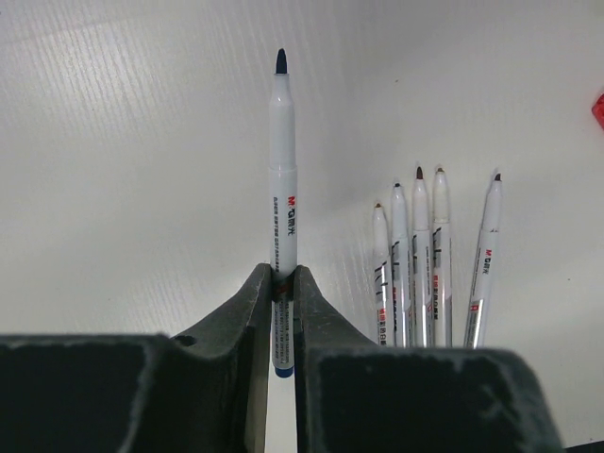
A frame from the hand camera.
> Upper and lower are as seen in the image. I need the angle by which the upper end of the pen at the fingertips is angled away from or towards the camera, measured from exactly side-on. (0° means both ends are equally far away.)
towards the camera by 21 degrees
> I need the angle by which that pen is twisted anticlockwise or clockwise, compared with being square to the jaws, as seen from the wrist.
clockwise by 2 degrees
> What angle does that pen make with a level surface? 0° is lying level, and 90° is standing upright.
6 degrees
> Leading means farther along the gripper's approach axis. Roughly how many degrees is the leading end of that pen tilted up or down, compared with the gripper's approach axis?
up by 59 degrees
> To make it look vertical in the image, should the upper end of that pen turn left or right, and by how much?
0 degrees
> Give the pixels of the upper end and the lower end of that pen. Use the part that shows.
<284, 49> and <283, 377>
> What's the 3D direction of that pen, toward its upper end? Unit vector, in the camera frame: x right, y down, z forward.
x=0.02, y=-0.95, z=-0.32
